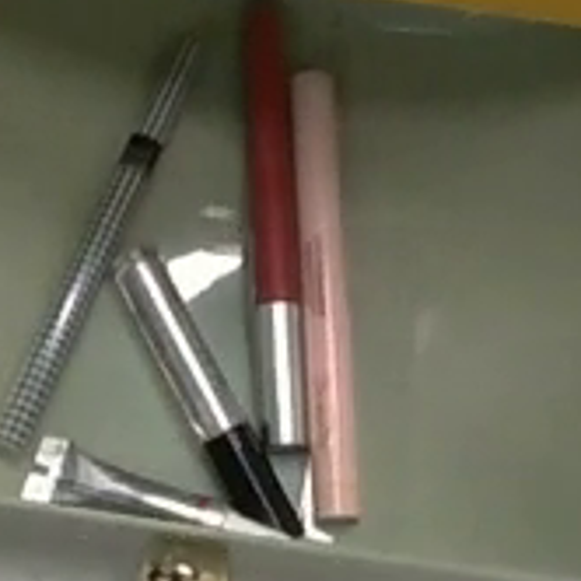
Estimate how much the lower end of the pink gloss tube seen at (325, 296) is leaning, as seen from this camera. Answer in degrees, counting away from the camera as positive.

-16

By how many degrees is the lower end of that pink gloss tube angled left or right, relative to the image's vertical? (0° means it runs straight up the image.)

right by 4 deg

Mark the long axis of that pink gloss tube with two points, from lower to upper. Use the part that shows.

(339, 524) and (311, 71)

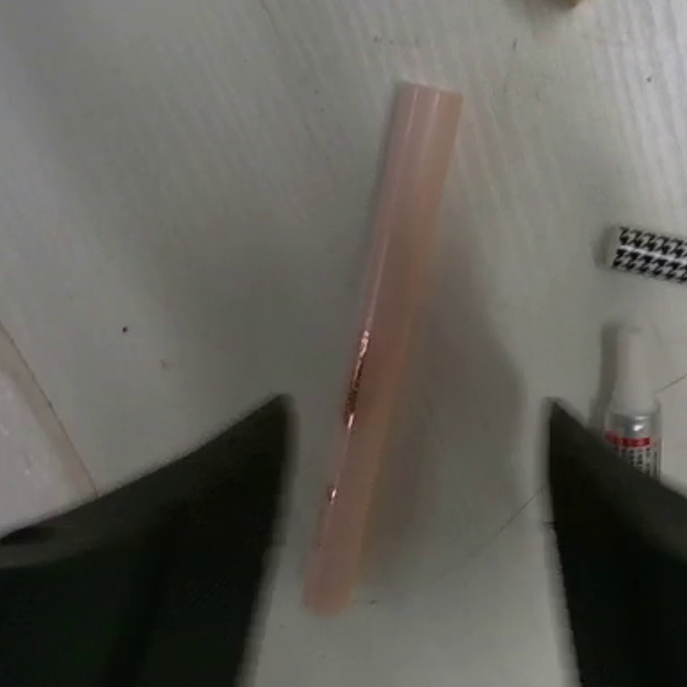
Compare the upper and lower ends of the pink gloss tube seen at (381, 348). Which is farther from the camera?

the lower end

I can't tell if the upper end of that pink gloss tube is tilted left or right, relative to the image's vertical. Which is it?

right

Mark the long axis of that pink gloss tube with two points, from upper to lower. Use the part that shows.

(433, 87) and (328, 615)

